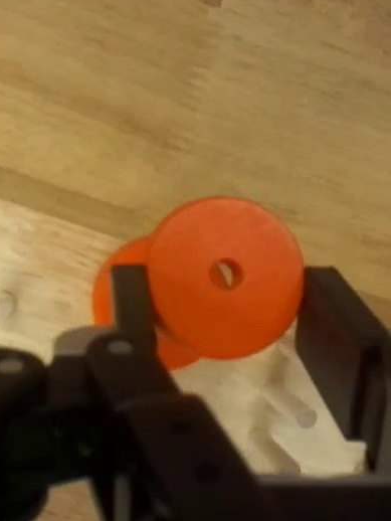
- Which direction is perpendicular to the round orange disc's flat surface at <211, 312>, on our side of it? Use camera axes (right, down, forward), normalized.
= x=0.12, y=-0.10, z=-0.99
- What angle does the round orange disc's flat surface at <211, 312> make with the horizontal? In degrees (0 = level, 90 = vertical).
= 11°.
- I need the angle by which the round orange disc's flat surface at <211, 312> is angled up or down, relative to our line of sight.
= 2° up.
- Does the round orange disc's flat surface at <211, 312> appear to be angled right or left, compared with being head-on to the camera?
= Right.
